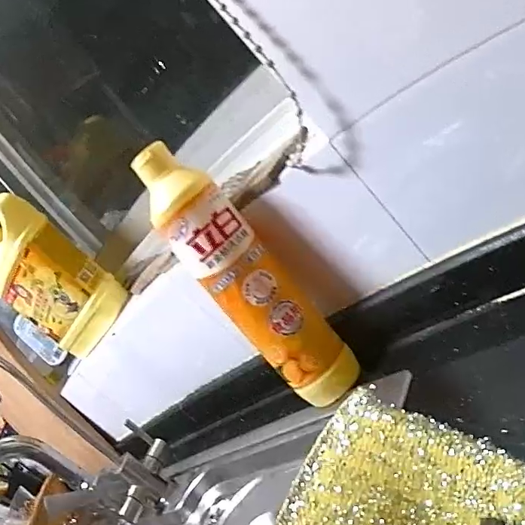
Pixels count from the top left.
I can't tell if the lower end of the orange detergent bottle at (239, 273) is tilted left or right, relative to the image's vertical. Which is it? right
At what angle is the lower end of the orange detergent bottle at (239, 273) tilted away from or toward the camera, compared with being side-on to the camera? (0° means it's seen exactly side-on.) away by 4°
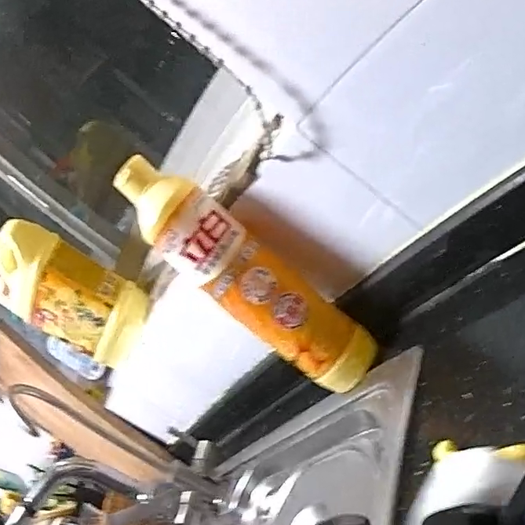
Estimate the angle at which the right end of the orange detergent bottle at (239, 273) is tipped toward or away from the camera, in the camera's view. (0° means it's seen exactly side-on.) away by 2°
